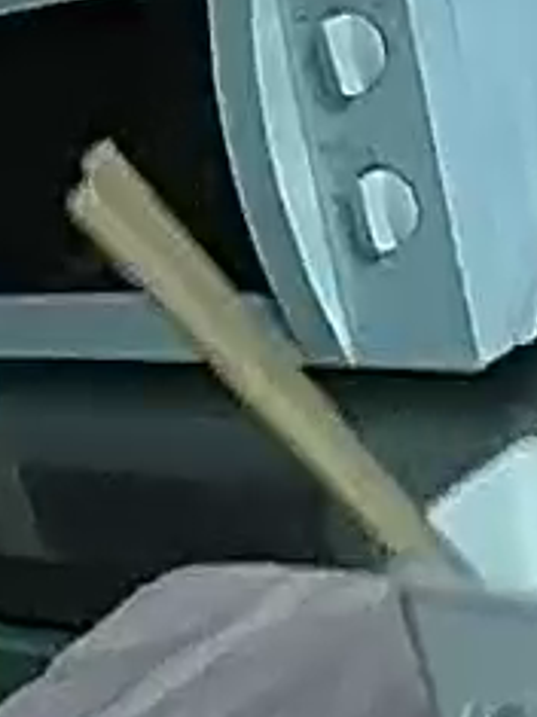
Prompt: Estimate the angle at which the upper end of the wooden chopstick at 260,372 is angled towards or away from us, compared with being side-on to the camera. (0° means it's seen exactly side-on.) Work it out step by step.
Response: Ends: upper 76,161; lower 448,582
Axis, lower to upper (right, down, forward): x=-0.65, y=-0.73, z=-0.23
Result: towards by 14 degrees

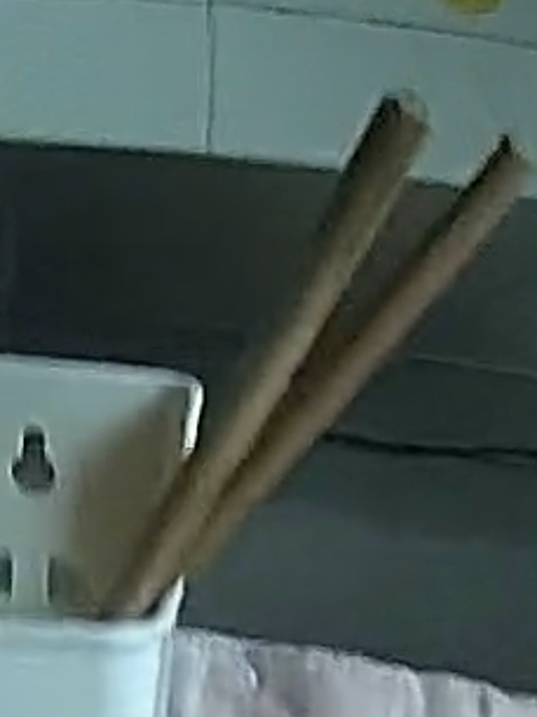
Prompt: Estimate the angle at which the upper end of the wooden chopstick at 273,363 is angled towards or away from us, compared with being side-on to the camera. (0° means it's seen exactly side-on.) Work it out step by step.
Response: Ends: upper 423,105; lower 116,622
Axis, lower to upper (right, down, forward): x=0.42, y=-0.70, z=-0.58
Result: towards by 37 degrees

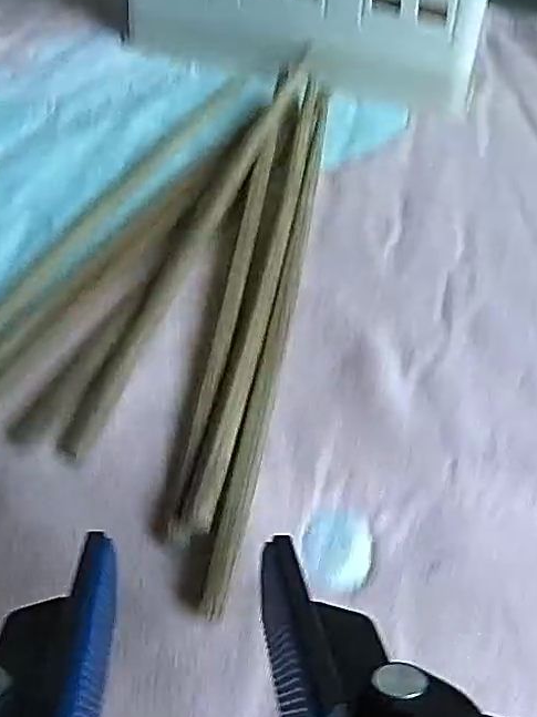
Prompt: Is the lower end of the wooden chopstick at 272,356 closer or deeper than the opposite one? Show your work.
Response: Ends: lower 207,617; upper 327,94
Axis, upper to lower (right, down, forward): x=-0.18, y=0.74, z=-0.64
Result: closer

